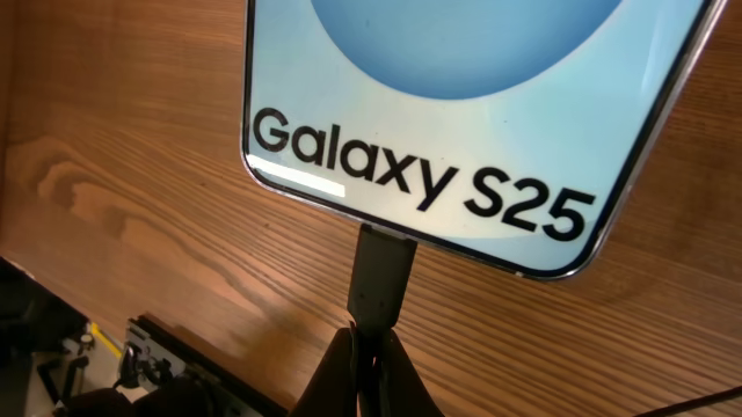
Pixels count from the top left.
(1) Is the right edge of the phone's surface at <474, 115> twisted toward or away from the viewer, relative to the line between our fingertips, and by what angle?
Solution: 22° toward
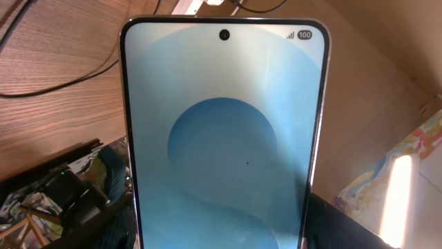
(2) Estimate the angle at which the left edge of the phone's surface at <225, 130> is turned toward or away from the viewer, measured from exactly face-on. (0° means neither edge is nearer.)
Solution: 1° away
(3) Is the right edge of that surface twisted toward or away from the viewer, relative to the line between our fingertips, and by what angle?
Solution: 1° toward
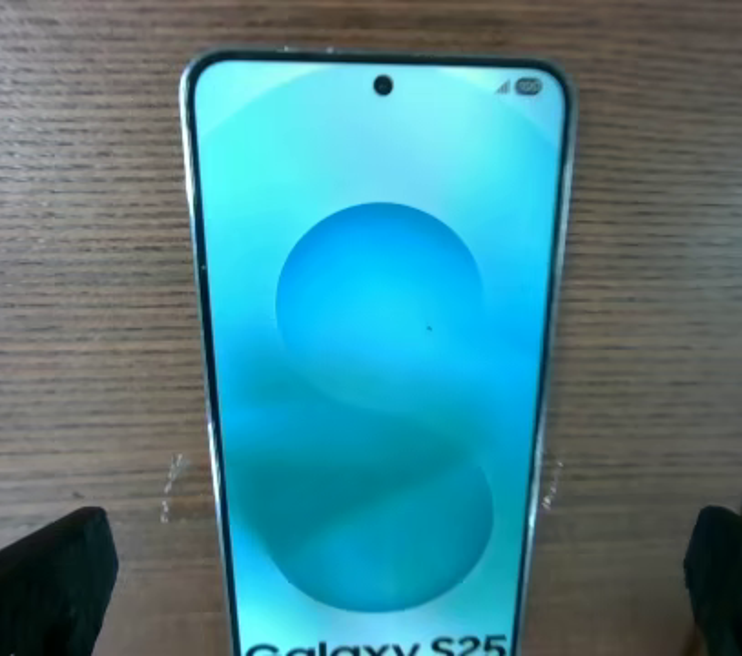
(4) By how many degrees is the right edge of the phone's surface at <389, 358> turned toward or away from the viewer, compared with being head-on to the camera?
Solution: 5° away
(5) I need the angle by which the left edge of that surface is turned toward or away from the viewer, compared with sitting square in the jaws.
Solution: 7° toward
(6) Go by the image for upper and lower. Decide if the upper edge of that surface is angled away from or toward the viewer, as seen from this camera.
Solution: toward
